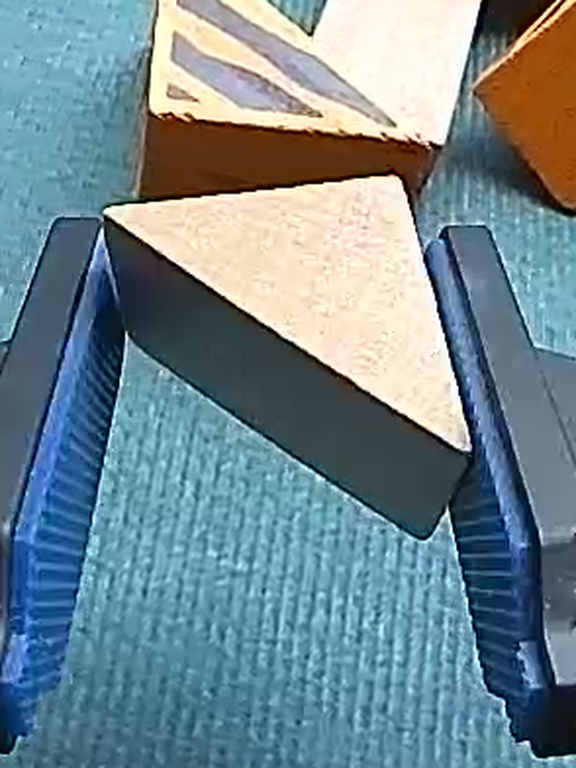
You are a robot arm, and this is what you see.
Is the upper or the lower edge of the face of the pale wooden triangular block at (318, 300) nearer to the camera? the lower edge
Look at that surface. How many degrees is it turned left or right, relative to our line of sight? right by 5 degrees
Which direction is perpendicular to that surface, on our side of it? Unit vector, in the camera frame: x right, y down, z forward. x=0.05, y=-0.50, z=-0.86
